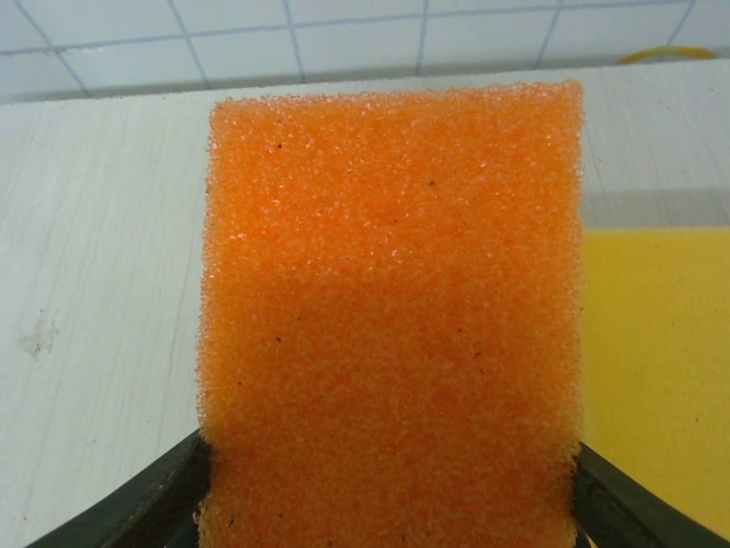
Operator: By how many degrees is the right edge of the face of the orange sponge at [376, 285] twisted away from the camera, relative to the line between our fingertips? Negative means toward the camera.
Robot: -9
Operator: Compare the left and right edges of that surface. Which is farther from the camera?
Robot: the left edge
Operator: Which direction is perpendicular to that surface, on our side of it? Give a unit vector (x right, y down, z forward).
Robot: x=-0.19, y=-0.08, z=-0.98
